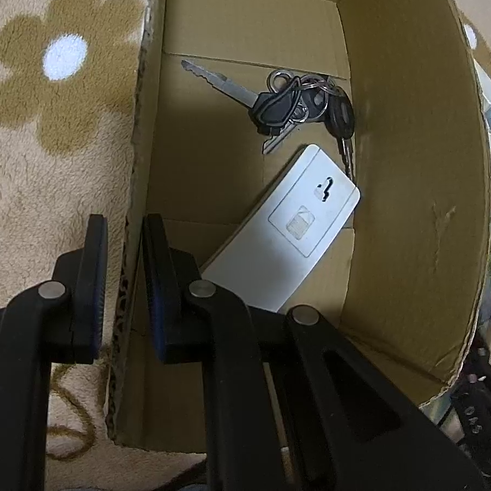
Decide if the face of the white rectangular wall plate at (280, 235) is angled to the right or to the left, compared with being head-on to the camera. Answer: To the right
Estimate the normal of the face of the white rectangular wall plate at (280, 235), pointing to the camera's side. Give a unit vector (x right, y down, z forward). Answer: x=0.28, y=0.04, z=-0.96
